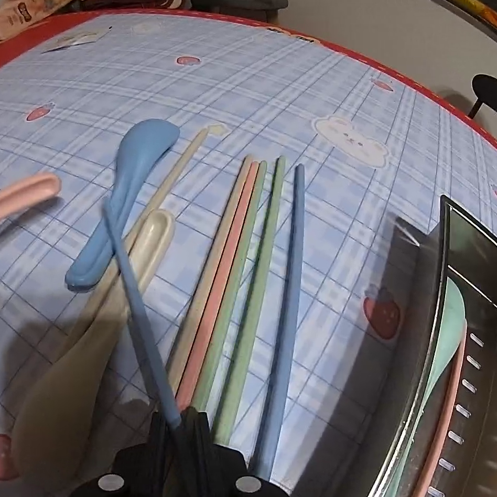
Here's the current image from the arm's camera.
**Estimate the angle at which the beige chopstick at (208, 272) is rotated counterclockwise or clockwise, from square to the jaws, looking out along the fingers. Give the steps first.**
Ends: upper (248, 155); lower (167, 390)
Axis, lower to upper (right, down, forward): [0.23, -0.79, 0.57]
Fingers: [-0.22, 0.02, 0.98]
Result: CW by 22°

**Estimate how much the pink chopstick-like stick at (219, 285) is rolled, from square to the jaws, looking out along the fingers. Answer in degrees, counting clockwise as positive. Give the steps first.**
Ends: upper (255, 161); lower (179, 410)
Axis, lower to upper (right, down, forward): [0.22, -0.79, 0.57]
Fingers: [-0.22, 0.02, 0.98]
Result: 21

